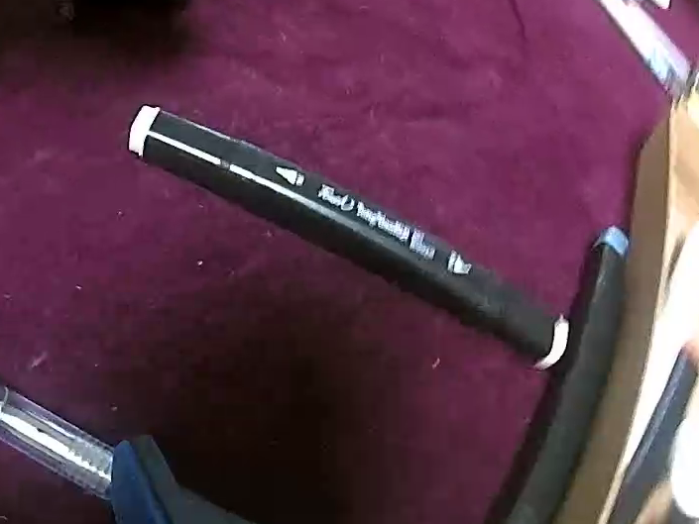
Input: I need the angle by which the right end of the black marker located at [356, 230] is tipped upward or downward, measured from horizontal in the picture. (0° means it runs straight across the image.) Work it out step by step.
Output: Ends: right [559, 360]; left [133, 123]
Result: 29 degrees down
